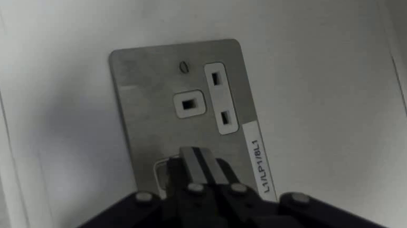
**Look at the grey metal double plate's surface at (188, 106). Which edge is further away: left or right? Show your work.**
Normal (right, down, forward): (0.61, -0.17, -0.77)
Result: Right

